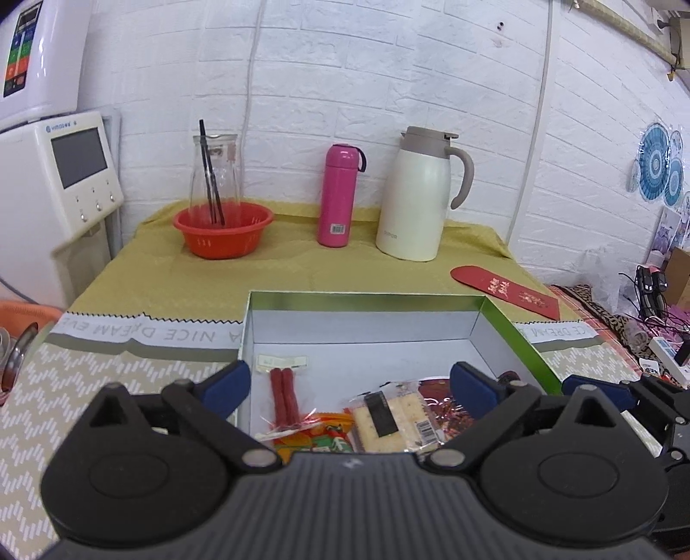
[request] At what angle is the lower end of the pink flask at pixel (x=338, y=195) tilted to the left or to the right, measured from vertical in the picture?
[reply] 8 degrees to the left
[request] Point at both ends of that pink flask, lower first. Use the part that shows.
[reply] (x=331, y=247) and (x=346, y=144)
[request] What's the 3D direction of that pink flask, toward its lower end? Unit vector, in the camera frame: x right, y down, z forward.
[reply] [-0.14, 0.91, 0.38]
